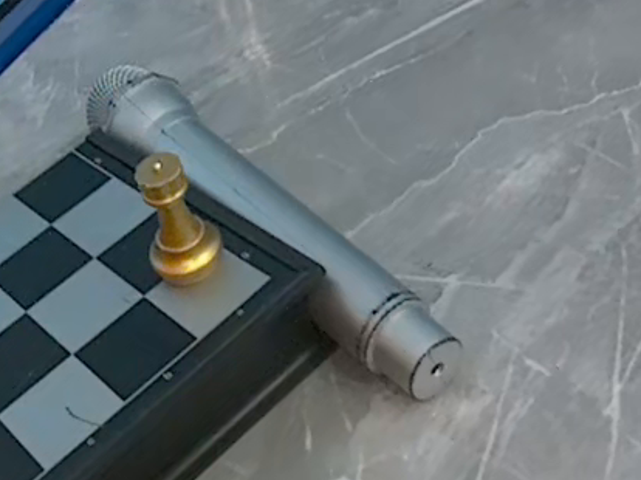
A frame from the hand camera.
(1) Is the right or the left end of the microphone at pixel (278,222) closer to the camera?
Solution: Right
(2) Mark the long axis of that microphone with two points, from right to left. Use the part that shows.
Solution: (452,377) and (106,69)
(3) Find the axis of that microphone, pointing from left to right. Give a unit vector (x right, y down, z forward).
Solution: [0.61, 0.50, -0.61]
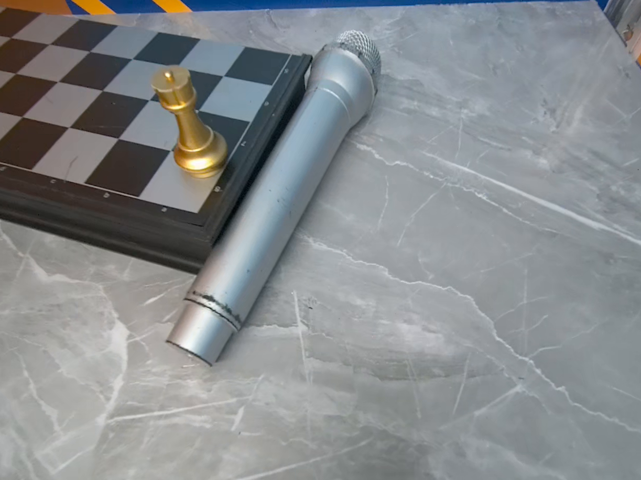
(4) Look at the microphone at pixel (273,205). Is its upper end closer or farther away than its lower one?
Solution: Farther away
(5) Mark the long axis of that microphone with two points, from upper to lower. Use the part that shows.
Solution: (370,39) and (187,352)
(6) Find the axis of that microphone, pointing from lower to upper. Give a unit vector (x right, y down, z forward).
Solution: [0.41, -0.77, 0.49]
